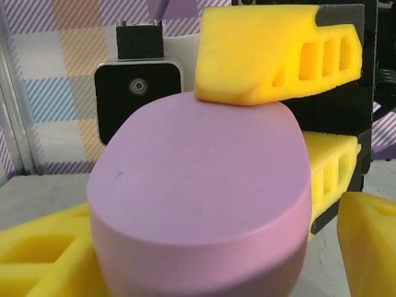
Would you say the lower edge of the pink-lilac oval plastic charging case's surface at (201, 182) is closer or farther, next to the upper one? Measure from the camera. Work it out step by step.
Normal (right, down, forward): [-0.03, -0.81, -0.58]
Result: closer
